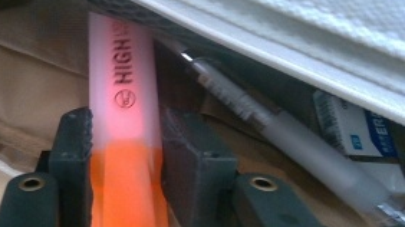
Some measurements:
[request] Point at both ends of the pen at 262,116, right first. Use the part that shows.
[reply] 404,223 and 160,38
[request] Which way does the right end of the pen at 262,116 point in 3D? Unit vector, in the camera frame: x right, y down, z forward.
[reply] (0.75, 0.65, -0.15)
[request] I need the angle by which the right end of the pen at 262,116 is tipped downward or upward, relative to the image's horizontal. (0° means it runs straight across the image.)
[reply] down by 37°
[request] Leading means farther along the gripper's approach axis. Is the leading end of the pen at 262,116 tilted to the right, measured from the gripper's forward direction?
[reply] no
